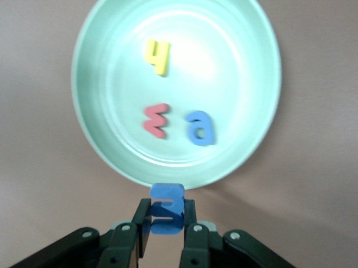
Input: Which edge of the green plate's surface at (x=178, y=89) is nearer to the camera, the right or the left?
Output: The right edge.
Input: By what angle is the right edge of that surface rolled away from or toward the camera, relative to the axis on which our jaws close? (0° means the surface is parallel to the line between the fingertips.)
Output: Toward the camera by 19 deg.
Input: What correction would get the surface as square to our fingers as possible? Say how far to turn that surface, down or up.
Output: Turn it up by 3 deg.
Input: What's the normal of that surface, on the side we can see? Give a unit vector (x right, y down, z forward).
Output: [-0.33, 0.13, -0.94]
